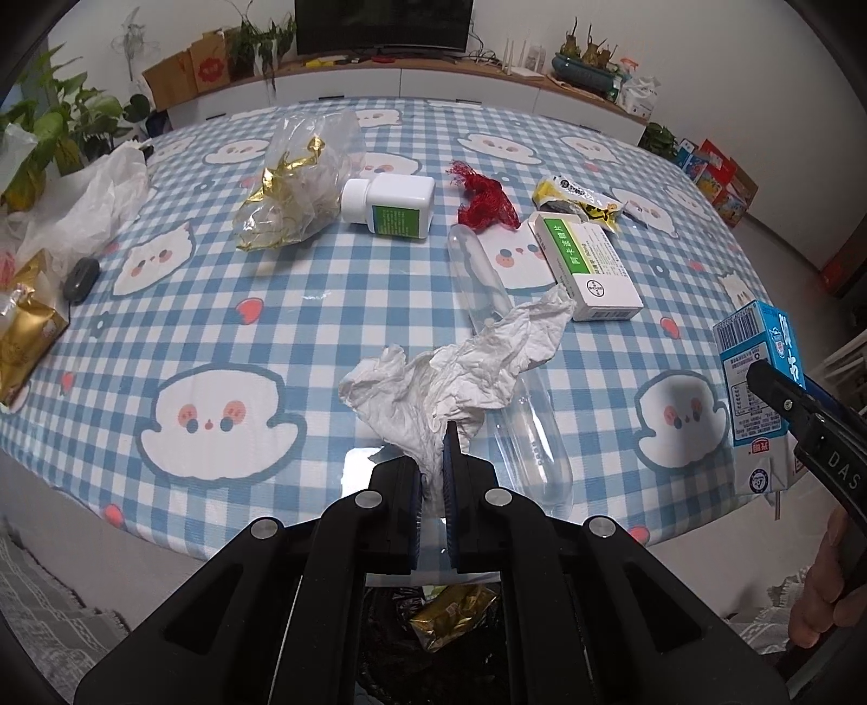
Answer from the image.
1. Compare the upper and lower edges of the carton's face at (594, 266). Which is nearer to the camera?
lower
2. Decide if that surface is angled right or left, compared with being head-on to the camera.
right
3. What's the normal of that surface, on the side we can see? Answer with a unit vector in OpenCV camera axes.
(0.11, -0.46, -0.88)
